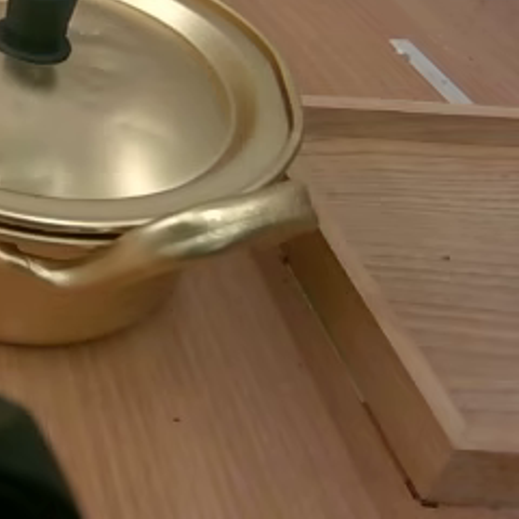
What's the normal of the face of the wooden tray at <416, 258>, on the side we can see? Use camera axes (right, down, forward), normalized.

x=0.31, y=-0.70, z=-0.65

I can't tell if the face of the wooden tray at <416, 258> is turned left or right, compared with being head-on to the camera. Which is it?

Right

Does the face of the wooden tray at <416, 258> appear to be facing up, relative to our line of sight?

Yes

